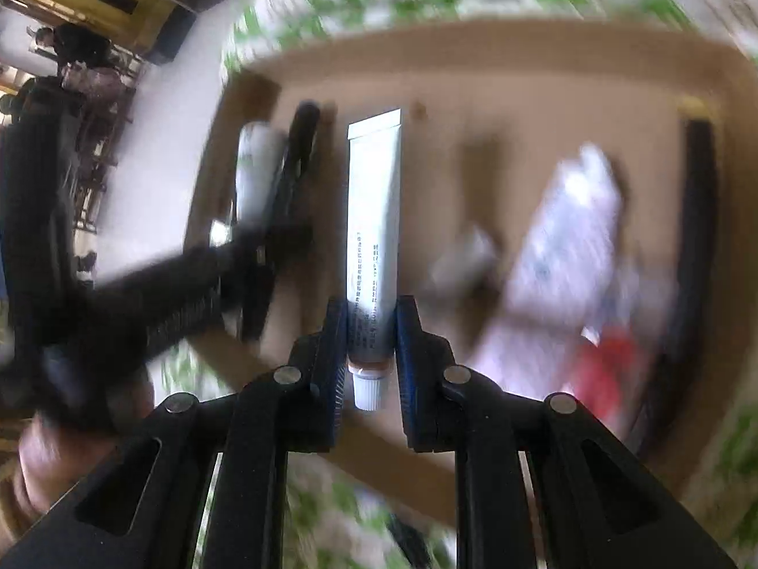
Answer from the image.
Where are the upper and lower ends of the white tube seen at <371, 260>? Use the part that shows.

<372, 108> and <369, 411>

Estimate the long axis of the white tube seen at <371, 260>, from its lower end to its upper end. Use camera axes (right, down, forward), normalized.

[0.01, -1.00, -0.06]

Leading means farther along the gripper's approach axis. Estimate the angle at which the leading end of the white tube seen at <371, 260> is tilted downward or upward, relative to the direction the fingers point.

Up by 68°

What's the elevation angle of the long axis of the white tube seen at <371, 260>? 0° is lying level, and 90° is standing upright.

4°

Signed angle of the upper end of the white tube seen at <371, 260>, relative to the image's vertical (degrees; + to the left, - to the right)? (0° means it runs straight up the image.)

-1

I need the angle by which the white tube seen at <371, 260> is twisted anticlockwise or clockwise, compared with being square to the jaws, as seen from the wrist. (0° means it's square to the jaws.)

0°

